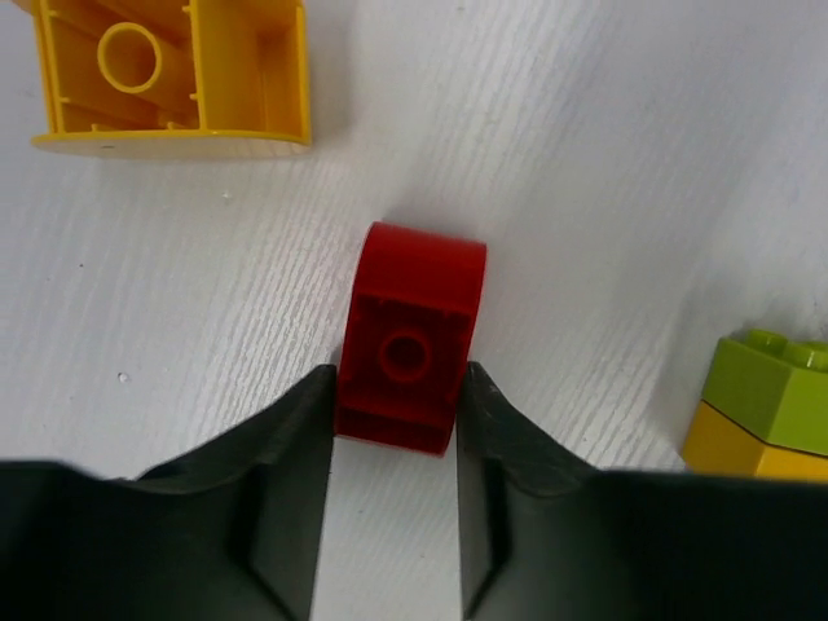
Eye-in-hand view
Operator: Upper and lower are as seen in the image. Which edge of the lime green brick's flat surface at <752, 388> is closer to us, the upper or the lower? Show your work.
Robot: Normal (right, down, forward): (-0.98, -0.18, -0.09)
Result: Lower
